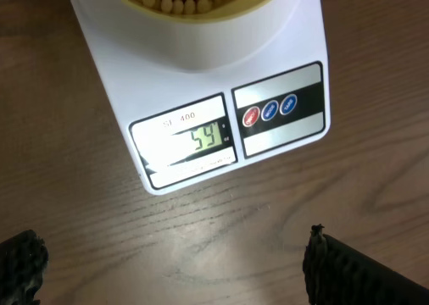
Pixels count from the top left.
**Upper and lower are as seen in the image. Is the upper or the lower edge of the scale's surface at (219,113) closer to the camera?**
the upper edge

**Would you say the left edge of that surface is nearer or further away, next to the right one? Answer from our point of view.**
nearer

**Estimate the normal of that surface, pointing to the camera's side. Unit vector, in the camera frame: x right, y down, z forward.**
x=0.29, y=0.37, z=-0.88

